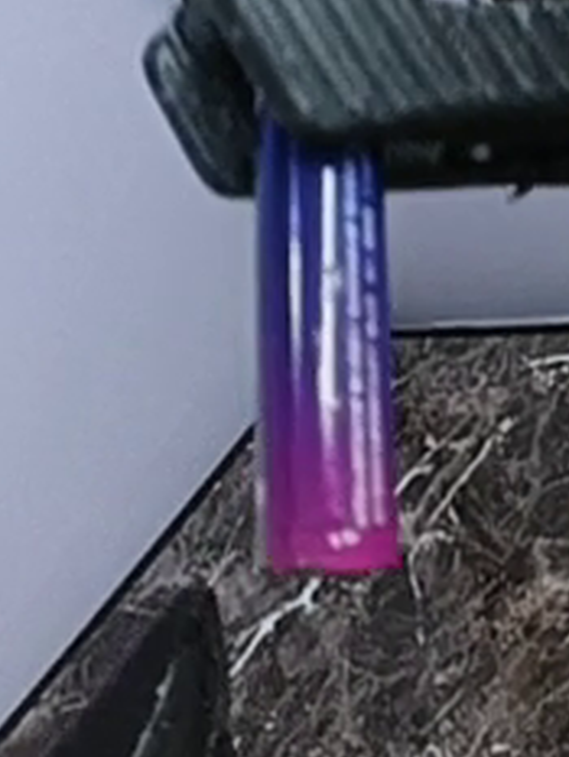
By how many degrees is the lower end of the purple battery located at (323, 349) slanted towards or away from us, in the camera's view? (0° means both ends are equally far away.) towards us by 5 degrees
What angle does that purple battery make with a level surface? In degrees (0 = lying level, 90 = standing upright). 48 degrees
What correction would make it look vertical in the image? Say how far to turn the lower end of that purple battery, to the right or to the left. turn it to the left by 1 degree
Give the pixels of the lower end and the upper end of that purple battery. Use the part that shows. (329, 575) and (320, 123)
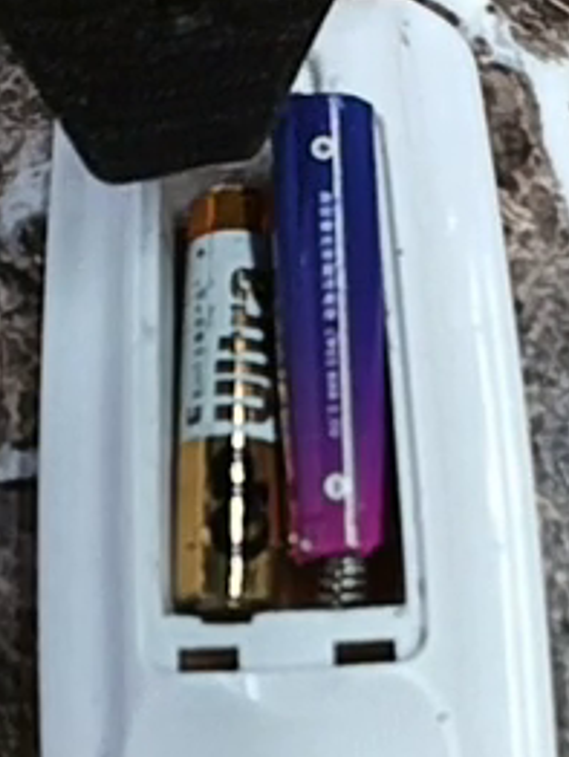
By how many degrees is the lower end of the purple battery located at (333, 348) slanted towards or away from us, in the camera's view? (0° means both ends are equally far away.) towards us by 17 degrees
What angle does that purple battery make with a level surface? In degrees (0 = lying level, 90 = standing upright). 7 degrees
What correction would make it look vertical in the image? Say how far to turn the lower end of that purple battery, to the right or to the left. turn it to the left by 2 degrees
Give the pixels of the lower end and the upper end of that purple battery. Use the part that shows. (341, 602) and (324, 95)
